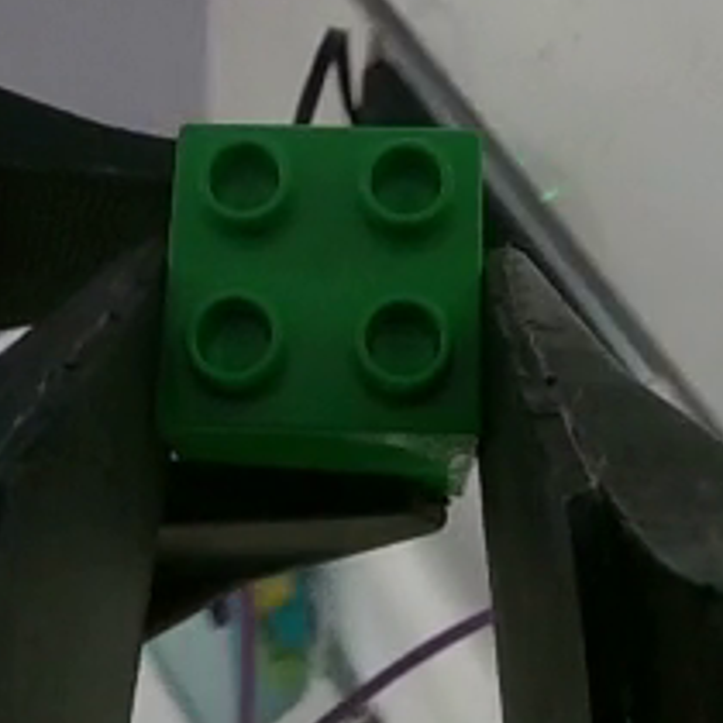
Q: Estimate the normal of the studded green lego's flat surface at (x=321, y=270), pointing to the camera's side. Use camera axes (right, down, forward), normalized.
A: [-0.06, -0.15, -0.99]
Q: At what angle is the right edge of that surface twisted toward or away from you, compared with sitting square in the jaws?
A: 2° toward
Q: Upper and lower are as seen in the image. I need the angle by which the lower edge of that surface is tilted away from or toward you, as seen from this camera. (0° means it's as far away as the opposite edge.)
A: 13° toward
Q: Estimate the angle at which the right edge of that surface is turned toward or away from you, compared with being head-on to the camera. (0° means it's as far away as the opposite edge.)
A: 5° toward
